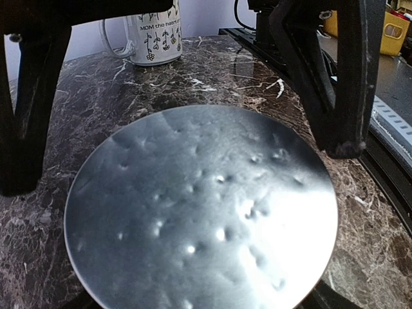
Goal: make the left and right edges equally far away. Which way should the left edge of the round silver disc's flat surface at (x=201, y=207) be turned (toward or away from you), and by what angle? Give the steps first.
Normal (right, down, forward): x=-0.03, y=-0.68, z=-0.73
Result: turn it toward me by 3 deg
